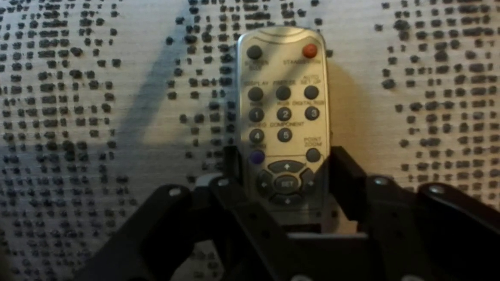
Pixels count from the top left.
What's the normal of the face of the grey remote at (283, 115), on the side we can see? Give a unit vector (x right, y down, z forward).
x=0.07, y=0.03, z=-1.00
